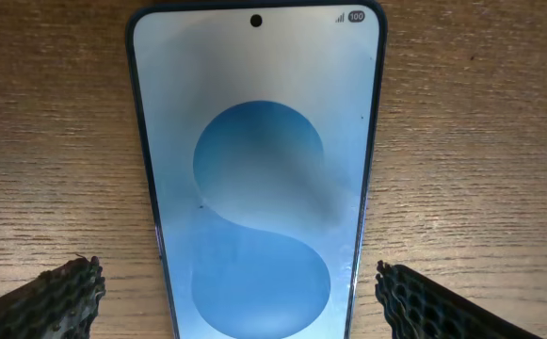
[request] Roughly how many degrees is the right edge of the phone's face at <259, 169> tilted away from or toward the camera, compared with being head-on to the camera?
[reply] 3° away from the camera.
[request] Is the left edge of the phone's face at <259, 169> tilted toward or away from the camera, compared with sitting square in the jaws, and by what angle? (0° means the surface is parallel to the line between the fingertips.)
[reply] 1° toward the camera.
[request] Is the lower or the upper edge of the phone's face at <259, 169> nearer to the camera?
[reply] The upper edge.
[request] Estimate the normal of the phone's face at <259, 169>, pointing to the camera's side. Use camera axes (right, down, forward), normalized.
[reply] x=0.09, y=0.36, z=-0.93
